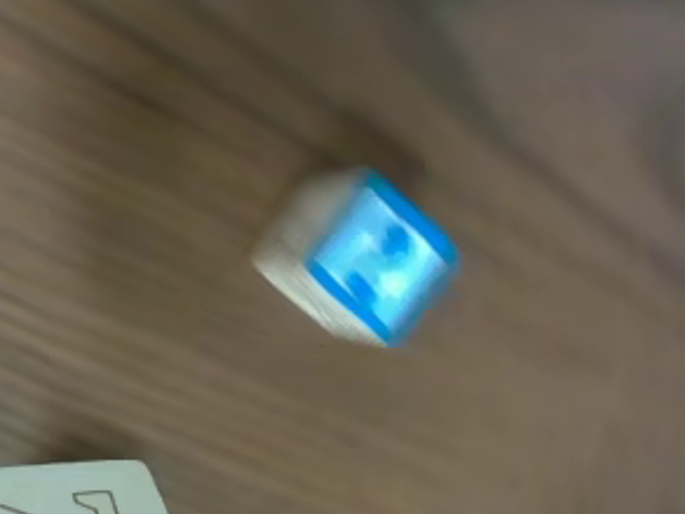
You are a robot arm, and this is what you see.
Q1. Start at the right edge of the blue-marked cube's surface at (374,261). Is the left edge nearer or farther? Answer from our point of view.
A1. Nearer.

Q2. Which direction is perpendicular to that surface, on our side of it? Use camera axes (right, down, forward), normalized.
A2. [0.44, 0.01, -0.90]

